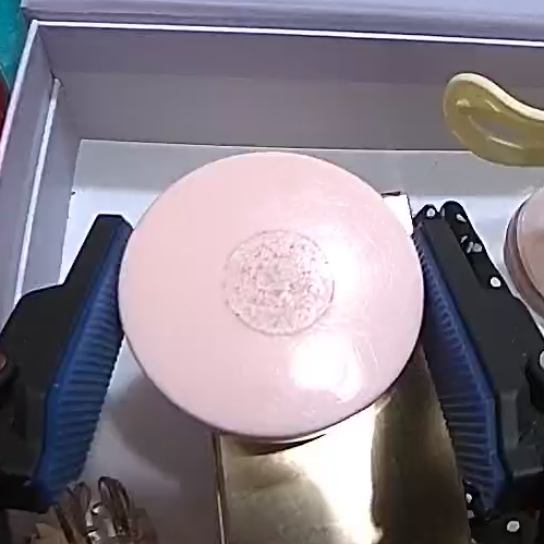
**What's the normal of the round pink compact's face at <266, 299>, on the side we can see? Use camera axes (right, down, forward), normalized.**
x=0.04, y=-0.29, z=-0.96

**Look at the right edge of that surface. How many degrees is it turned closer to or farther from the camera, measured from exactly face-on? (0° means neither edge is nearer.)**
Farther by 2 degrees.

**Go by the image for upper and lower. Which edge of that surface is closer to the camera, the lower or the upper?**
Lower.

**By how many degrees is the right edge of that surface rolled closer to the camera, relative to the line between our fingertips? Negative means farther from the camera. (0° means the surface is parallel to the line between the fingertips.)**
-1

